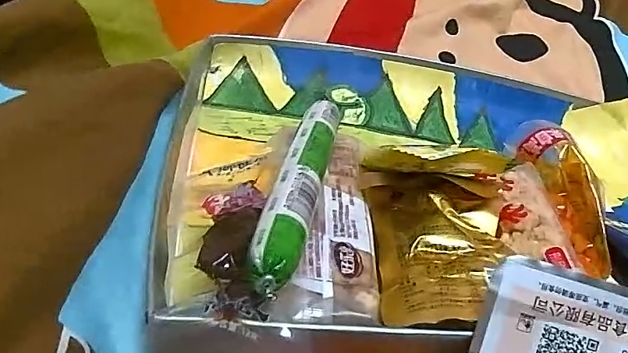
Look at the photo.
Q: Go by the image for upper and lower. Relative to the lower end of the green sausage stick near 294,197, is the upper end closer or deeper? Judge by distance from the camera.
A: deeper
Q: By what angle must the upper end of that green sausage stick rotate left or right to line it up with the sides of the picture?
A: turn it left by 18 degrees
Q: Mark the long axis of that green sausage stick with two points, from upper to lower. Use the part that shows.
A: 327,100 and 264,296
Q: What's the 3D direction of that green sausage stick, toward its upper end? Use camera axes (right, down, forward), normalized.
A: x=0.14, y=-0.49, z=0.86
